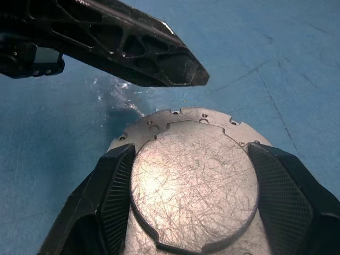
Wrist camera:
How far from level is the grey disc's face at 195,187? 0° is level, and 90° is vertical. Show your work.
Normal (right, down, forward): x=0.01, y=-0.64, z=-0.76
Up: x=0.05, y=-0.55, z=-0.83
Result: 7 degrees
